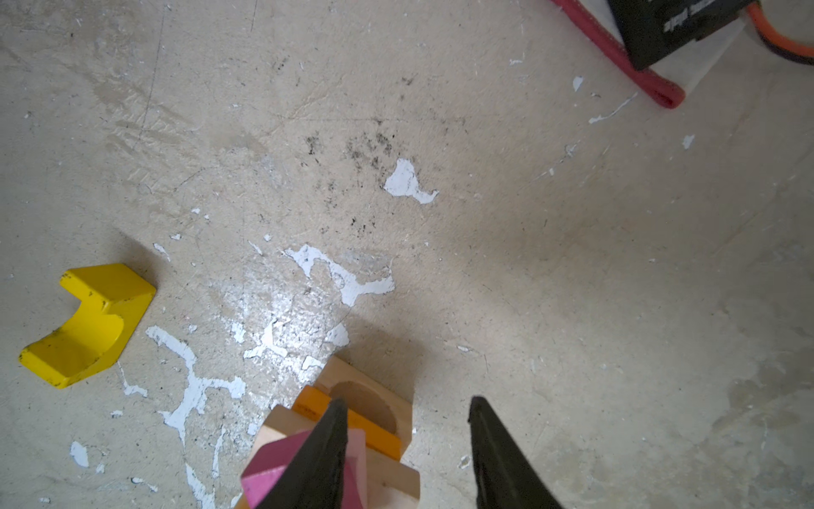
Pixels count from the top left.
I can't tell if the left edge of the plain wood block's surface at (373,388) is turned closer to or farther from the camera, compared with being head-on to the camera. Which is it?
Closer
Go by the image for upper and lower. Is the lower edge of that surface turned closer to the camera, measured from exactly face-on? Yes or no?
Yes
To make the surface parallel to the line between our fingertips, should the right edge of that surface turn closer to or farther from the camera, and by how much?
Turn it closer to the camera by 32 degrees
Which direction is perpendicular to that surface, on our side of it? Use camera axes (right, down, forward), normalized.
(0.53, -0.83, -0.16)
